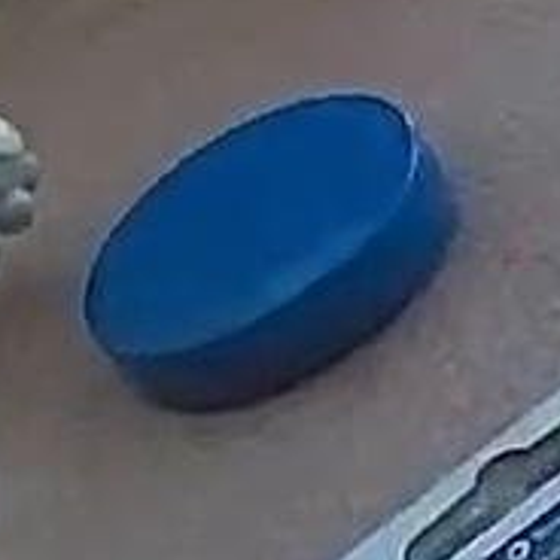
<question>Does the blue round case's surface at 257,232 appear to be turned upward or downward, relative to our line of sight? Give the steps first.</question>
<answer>Normal (right, down, forward): x=-0.49, y=-0.67, z=-0.56
Result: Upward</answer>
